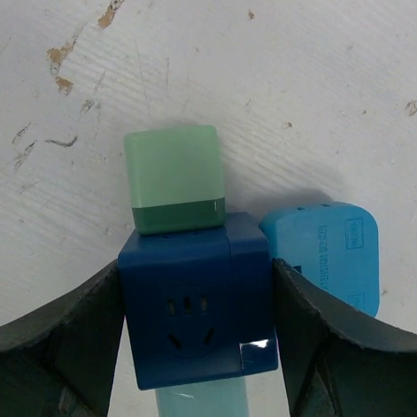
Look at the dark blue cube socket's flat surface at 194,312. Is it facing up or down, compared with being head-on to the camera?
Down
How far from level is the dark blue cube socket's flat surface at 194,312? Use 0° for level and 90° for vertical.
1 degree
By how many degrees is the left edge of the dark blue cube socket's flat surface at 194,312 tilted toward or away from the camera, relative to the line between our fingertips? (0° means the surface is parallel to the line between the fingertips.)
2 degrees toward
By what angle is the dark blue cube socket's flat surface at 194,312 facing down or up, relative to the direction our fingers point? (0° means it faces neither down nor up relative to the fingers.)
38 degrees up
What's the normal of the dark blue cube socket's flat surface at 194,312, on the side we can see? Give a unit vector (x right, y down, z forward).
x=0.02, y=0.19, z=-0.98
